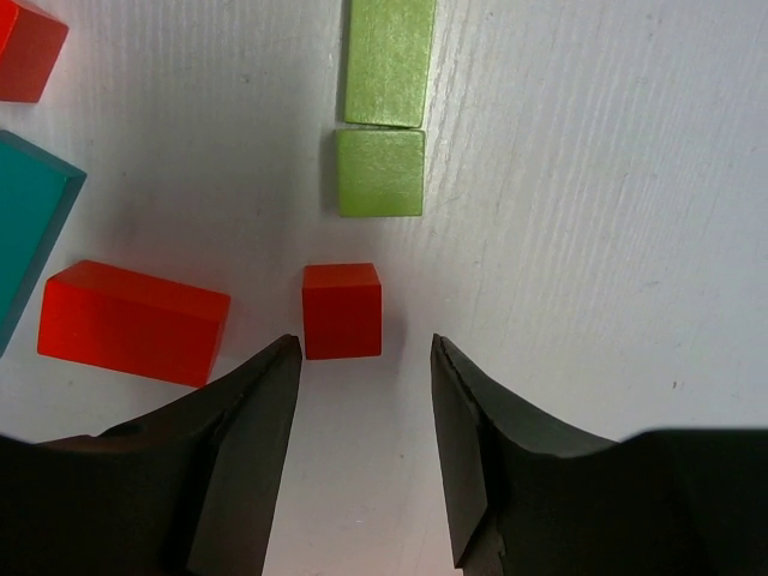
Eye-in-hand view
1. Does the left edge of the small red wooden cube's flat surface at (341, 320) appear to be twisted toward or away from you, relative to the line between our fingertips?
toward
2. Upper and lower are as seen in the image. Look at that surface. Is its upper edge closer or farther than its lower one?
closer
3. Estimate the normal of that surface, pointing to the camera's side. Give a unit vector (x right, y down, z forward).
[0.14, 0.29, -0.95]
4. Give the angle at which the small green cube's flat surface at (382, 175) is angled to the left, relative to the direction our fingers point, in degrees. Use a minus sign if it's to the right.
-9
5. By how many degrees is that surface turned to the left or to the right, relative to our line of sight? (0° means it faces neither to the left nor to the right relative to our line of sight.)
right by 7 degrees
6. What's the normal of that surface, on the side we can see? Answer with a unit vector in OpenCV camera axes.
[0.12, 0.29, -0.95]
